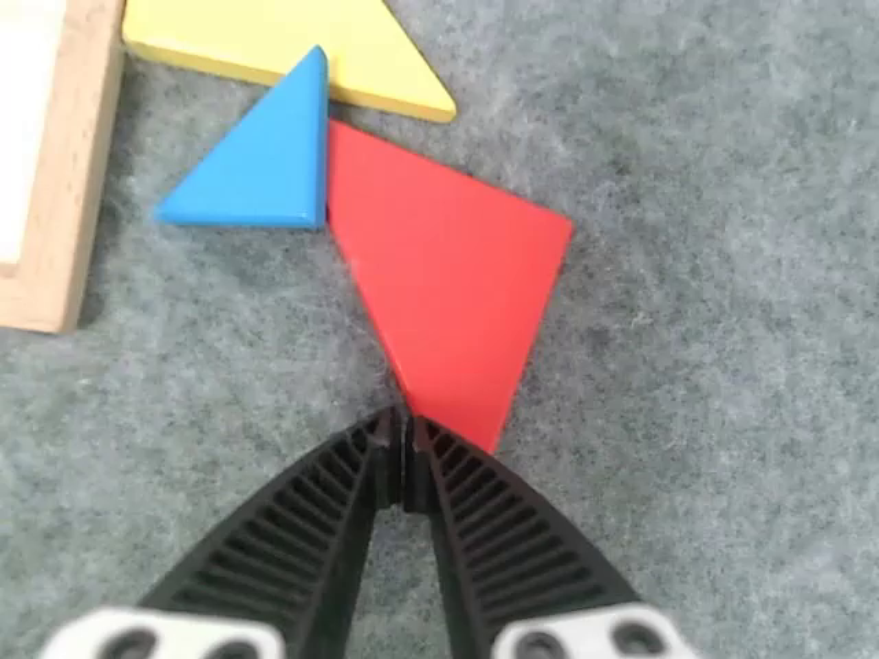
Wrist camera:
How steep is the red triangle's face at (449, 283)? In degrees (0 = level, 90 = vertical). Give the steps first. Normal (right, down, forward): x=0.17, y=-0.02, z=-0.98
Up: x=0.20, y=-0.07, z=-0.98
Result: 4°
